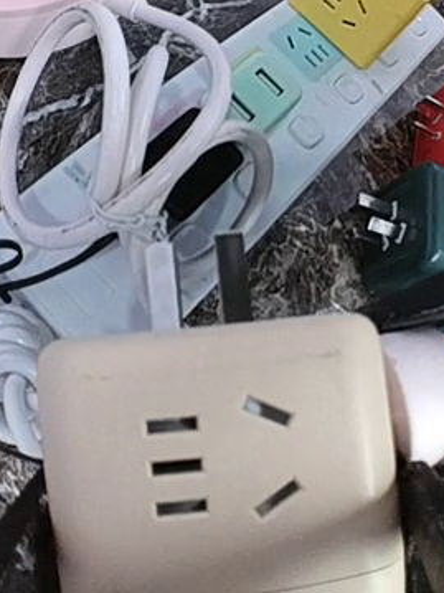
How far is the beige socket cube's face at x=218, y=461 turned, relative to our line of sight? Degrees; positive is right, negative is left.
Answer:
4
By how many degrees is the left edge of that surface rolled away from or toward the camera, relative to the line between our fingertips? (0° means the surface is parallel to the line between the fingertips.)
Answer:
toward by 7 deg
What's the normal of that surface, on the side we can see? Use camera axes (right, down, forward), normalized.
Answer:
(0.08, -0.12, -0.99)
